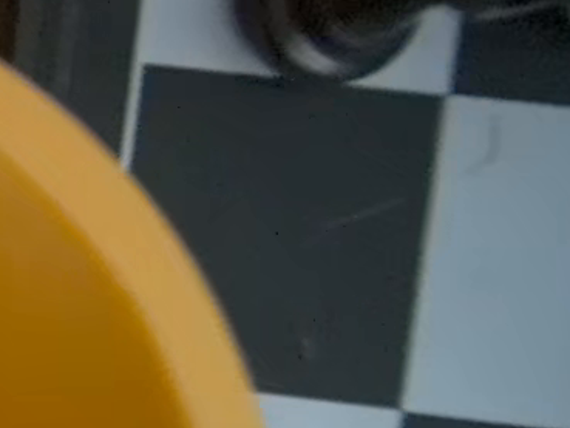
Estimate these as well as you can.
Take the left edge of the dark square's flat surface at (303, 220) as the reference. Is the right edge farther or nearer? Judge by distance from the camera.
farther
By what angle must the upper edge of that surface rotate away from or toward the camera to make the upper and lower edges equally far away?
turn it away from the camera by 1 deg
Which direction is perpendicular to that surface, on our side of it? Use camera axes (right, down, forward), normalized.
x=0.58, y=0.01, z=-0.81
